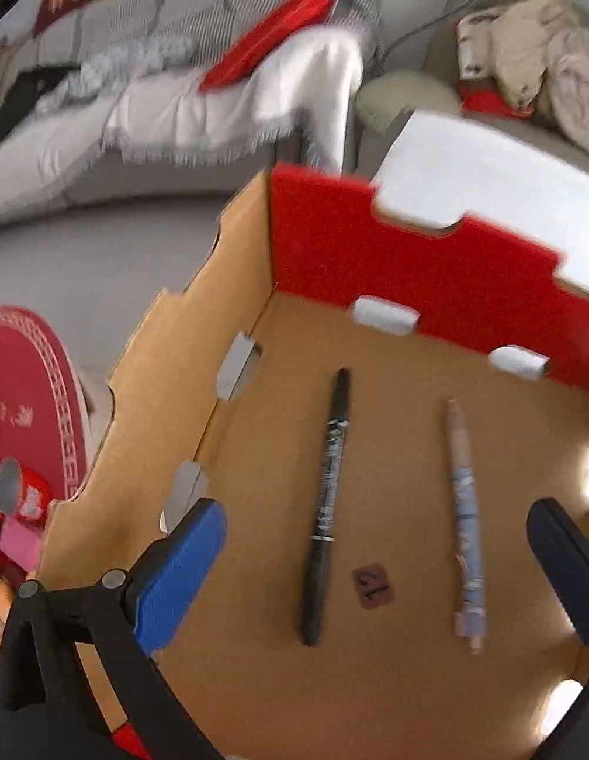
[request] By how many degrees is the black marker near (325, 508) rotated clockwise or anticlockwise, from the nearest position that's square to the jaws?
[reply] Clockwise by 7°
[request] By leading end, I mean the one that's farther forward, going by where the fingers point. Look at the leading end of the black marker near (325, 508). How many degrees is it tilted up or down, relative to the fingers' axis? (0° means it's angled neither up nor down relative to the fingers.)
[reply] Up by 49°
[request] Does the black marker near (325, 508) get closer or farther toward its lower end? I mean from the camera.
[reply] Closer
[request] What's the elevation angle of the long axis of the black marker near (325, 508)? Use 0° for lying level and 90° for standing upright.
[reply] 0°
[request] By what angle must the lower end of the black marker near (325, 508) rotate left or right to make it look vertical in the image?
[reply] Turn it right by 7°
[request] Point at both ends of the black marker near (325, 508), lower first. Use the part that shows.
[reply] (309, 646) and (345, 368)
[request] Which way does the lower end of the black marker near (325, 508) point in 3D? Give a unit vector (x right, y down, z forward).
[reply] (-0.19, 0.88, -0.44)
